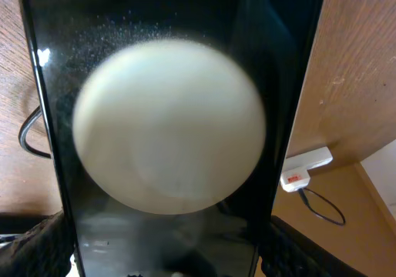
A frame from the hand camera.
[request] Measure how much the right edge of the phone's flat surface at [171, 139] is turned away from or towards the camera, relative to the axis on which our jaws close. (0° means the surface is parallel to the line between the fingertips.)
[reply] 0 degrees.
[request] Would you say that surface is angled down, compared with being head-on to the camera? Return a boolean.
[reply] True
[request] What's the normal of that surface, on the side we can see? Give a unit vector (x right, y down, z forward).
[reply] (0.09, 0.43, -0.90)
